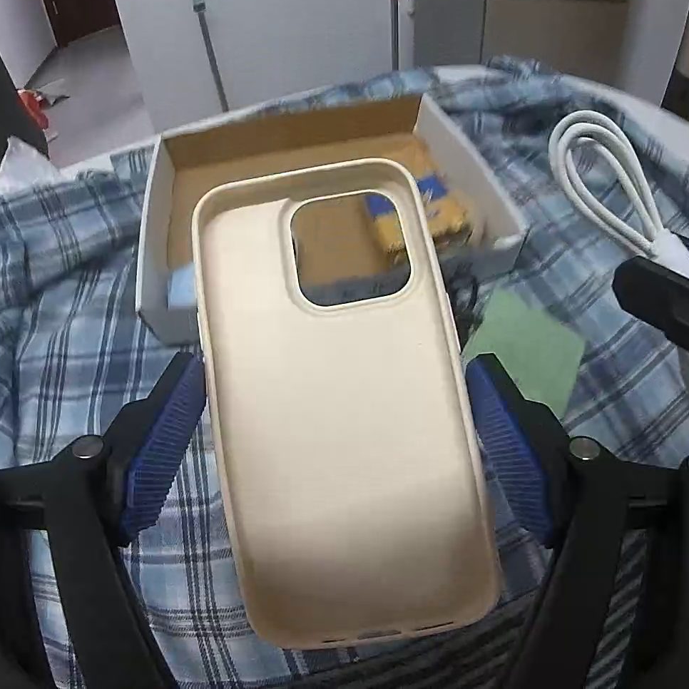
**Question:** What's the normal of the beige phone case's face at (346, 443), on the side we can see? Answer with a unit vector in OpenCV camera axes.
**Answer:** (-0.01, -0.21, -0.98)

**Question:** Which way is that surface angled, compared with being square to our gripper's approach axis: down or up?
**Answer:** up

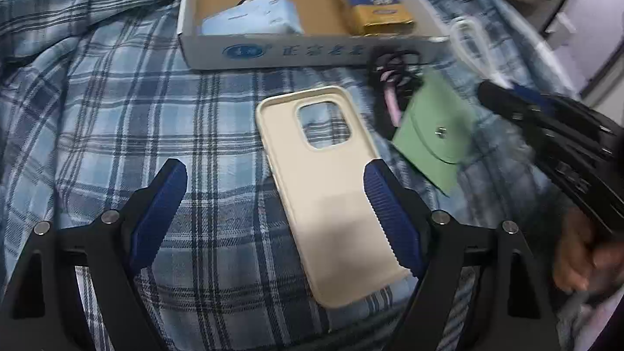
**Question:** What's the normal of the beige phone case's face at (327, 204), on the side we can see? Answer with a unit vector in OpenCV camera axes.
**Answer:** (0.22, -0.32, -0.92)

